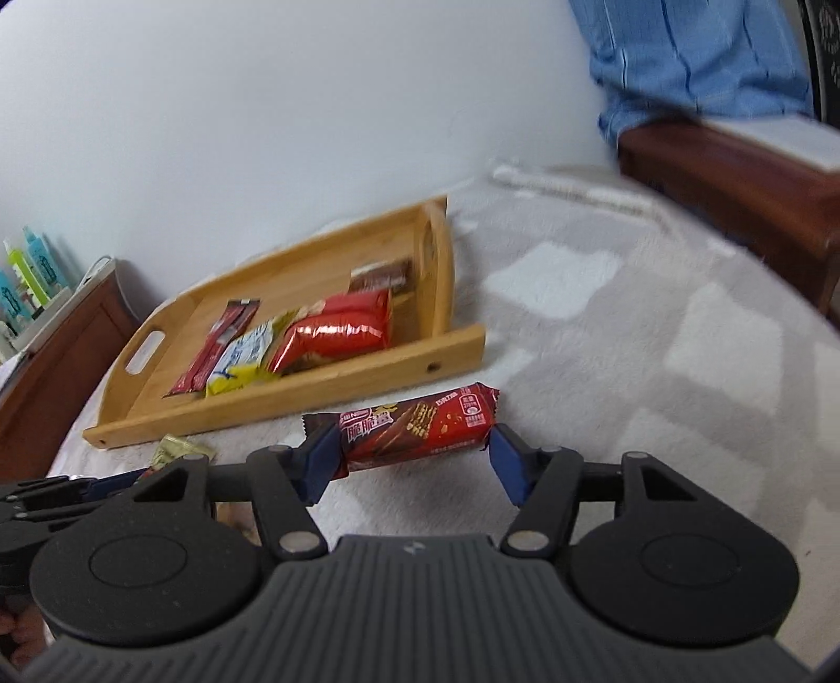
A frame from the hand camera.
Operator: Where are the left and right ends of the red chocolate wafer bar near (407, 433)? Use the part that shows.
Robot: (310, 453) and (503, 409)
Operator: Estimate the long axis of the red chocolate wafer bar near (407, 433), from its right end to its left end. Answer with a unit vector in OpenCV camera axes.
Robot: (-0.97, 0.22, -0.10)
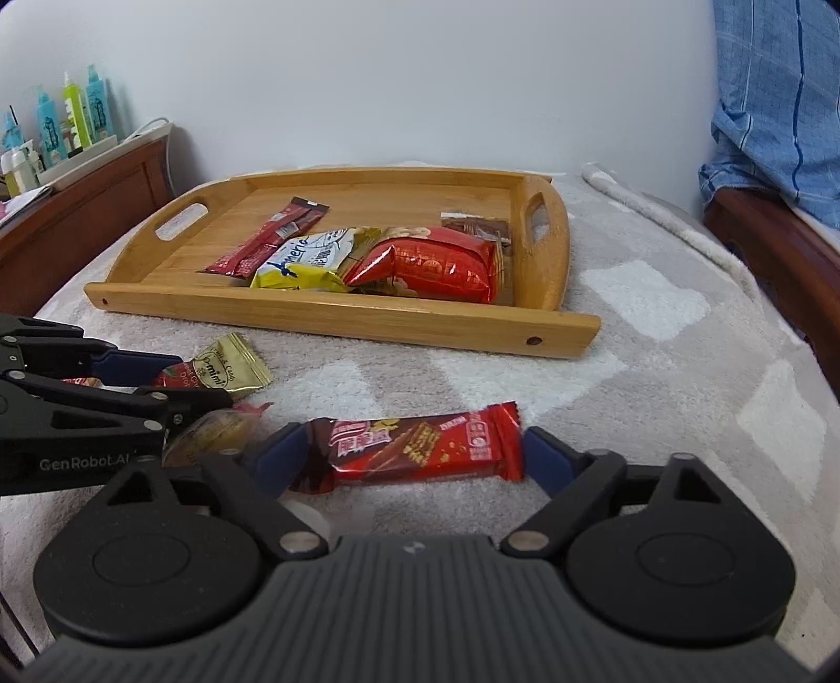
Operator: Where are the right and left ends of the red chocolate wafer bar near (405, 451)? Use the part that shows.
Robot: (521, 440) and (289, 455)
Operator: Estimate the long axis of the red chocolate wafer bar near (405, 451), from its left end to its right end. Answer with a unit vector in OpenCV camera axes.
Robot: (1.00, -0.08, 0.01)
